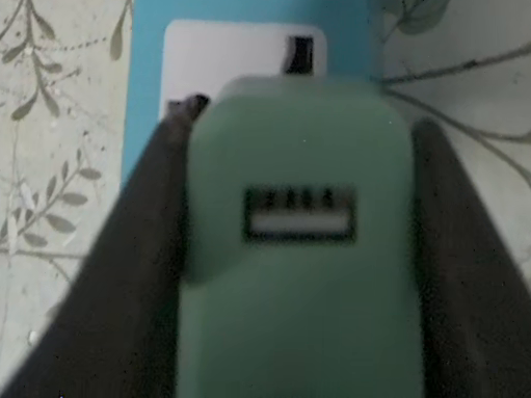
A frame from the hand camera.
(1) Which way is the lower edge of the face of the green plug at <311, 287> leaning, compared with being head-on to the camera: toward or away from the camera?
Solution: Away from the camera.
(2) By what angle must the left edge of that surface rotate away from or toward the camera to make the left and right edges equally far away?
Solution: 0°.
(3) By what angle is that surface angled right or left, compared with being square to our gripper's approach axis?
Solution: Left by 2°.
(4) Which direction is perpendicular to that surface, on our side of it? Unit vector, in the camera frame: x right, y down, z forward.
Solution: x=-0.06, y=0.24, z=-0.97
